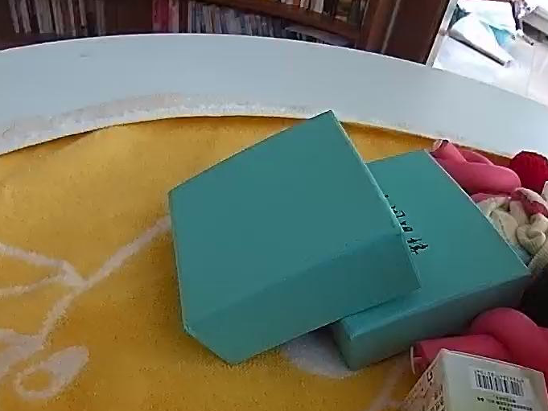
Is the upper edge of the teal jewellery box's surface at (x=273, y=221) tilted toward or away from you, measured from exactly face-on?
away from me
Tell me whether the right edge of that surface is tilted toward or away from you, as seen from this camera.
toward me
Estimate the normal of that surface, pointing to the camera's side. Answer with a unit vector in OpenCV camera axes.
x=-0.41, y=-0.62, z=-0.67
